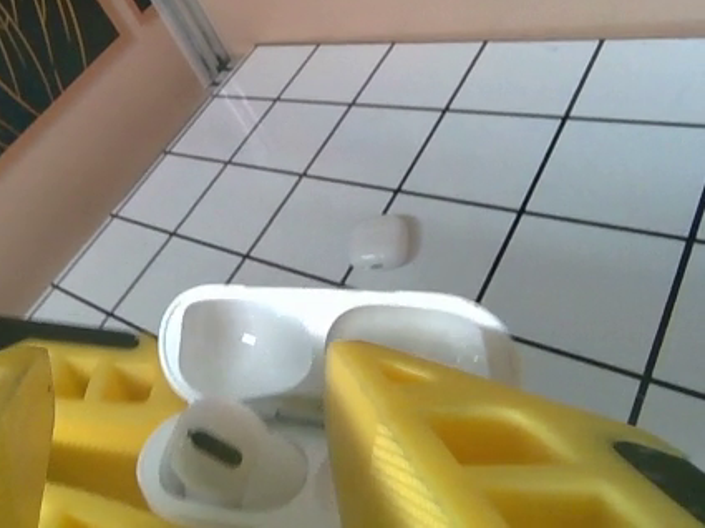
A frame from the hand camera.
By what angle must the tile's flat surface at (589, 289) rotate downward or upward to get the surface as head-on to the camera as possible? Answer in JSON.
{"turn": "down", "degrees": 35}
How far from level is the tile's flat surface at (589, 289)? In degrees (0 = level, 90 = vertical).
0 degrees
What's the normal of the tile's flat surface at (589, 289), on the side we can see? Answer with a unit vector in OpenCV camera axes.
[-0.32, -0.60, -0.73]
